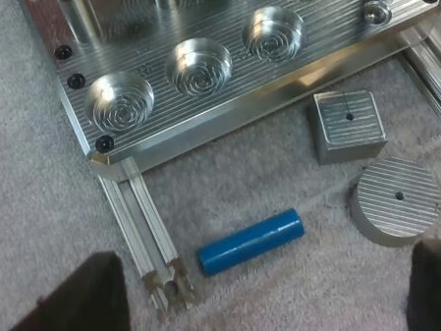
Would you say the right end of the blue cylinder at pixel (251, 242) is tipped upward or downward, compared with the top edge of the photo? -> upward
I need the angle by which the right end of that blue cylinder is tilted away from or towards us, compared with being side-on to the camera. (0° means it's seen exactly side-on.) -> 7° away from us
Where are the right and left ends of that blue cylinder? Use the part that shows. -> (300, 220) and (201, 264)
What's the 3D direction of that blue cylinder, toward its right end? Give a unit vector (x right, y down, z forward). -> (0.92, -0.38, 0.12)
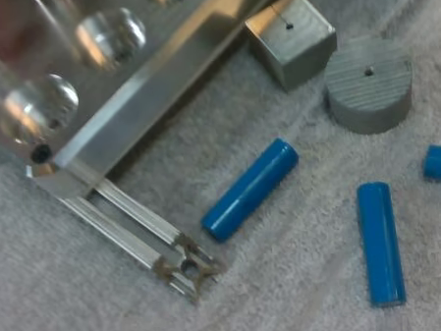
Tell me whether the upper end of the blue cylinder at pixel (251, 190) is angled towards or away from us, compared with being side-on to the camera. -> away from us
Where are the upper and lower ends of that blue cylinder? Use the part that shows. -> (291, 147) and (210, 234)
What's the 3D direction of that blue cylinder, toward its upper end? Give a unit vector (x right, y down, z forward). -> (0.68, -0.72, 0.17)
